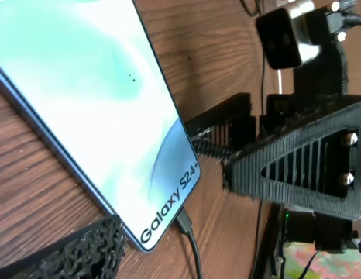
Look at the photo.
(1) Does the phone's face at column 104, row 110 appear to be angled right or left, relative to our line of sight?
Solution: Right.
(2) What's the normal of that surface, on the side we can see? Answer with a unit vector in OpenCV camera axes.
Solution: x=0.84, y=0.02, z=-0.55
